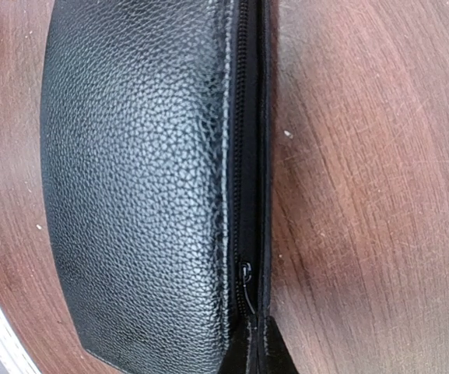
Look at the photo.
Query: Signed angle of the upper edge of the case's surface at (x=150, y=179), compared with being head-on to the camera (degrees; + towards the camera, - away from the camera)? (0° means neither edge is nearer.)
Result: 9
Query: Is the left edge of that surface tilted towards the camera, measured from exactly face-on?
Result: No
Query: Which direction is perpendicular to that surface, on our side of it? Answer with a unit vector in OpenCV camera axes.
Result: (-0.33, 0.15, -0.93)
